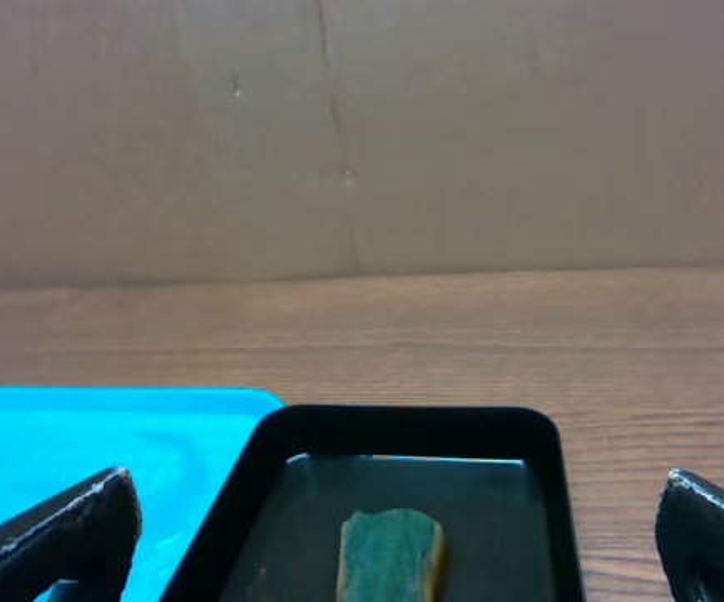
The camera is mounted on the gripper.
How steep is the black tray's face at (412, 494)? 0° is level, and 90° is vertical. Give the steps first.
Normal (right, down, forward): [-0.11, -0.89, -0.44]
Up: [-0.12, -0.90, -0.42]
Result: 1 degree
